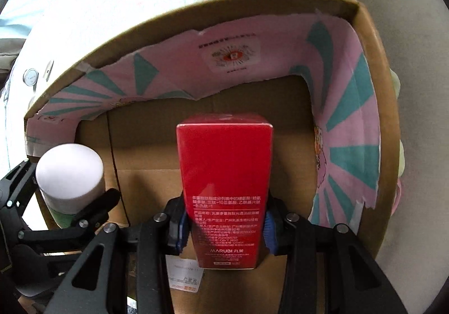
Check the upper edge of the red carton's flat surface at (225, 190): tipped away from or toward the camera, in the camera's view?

toward the camera

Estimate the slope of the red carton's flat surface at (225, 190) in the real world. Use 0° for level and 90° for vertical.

14 degrees

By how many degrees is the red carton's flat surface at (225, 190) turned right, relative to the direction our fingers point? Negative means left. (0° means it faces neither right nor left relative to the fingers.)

-2

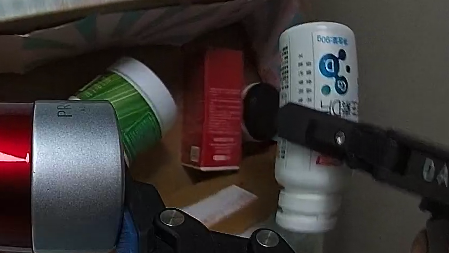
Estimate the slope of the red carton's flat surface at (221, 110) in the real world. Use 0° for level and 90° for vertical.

7 degrees

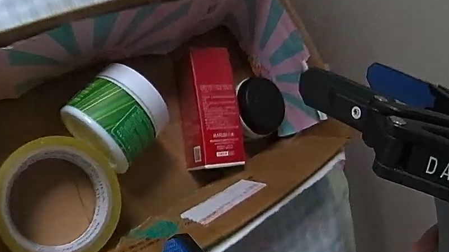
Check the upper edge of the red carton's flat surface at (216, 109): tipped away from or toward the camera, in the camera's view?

away from the camera

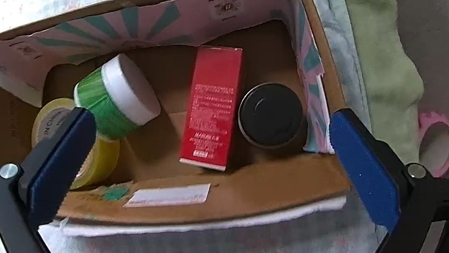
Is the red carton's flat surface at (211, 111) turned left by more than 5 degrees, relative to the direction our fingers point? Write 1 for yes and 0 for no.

1

